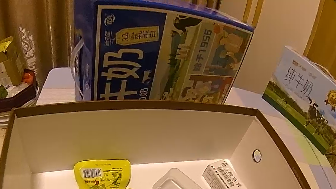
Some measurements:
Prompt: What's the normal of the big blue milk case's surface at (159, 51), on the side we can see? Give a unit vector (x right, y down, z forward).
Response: (0.49, 0.55, -0.67)

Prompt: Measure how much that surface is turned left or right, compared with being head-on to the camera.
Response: 32° right

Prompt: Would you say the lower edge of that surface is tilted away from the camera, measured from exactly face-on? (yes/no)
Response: yes

